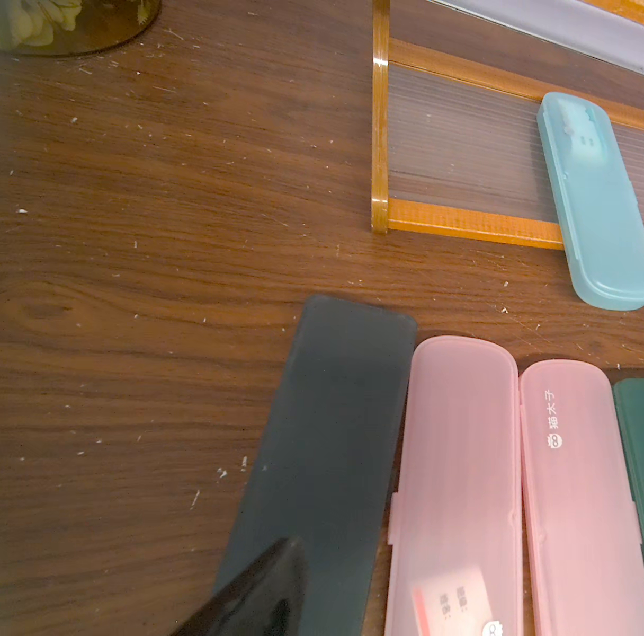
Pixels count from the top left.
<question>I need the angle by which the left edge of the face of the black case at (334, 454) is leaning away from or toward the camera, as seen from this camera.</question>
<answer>away by 8 degrees</answer>
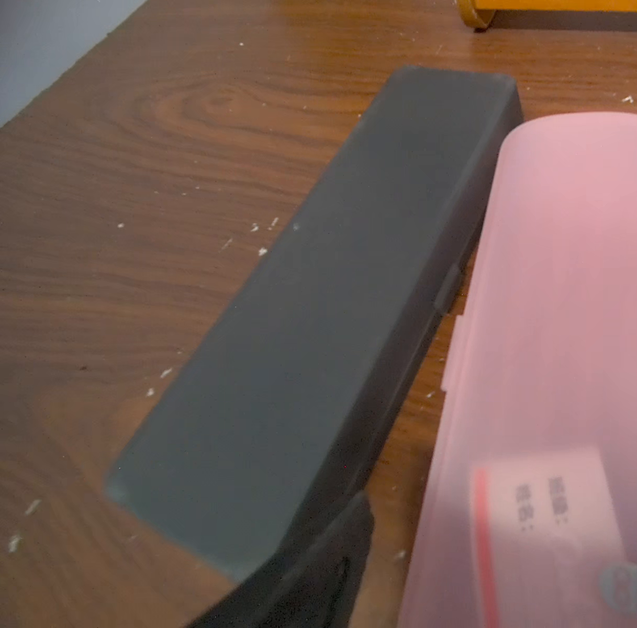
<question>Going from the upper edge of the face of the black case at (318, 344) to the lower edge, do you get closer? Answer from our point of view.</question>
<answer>yes</answer>
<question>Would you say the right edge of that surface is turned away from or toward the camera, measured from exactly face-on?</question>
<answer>toward</answer>
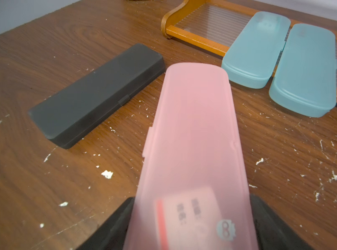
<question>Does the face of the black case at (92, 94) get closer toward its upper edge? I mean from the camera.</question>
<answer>no</answer>
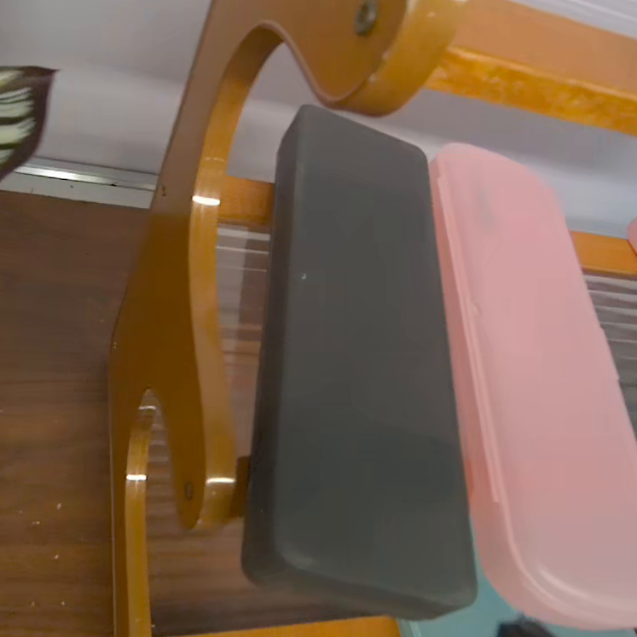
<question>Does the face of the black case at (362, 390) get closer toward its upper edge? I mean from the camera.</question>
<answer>no</answer>
